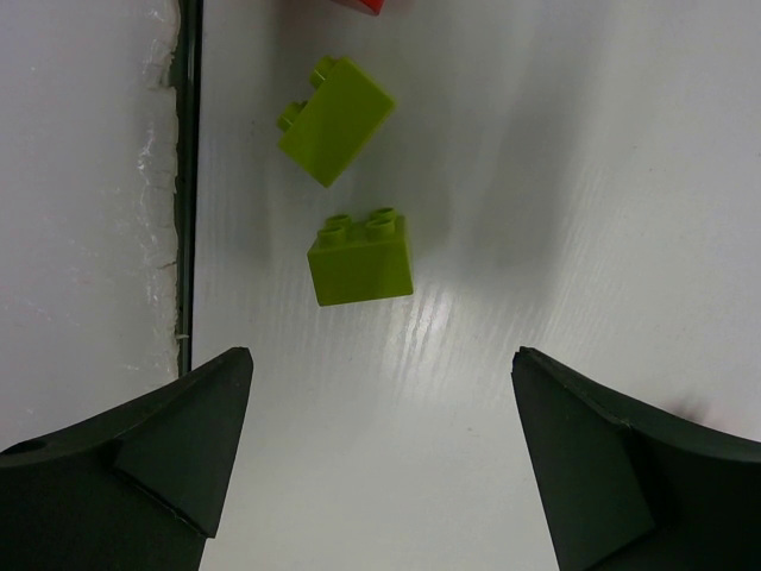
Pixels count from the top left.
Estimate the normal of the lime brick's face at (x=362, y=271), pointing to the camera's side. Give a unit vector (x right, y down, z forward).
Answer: [-0.04, 0.37, -0.93]
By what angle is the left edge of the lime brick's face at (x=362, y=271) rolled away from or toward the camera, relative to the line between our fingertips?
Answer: 2° away
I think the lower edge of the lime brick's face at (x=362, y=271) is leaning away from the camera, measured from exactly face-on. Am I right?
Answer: Yes
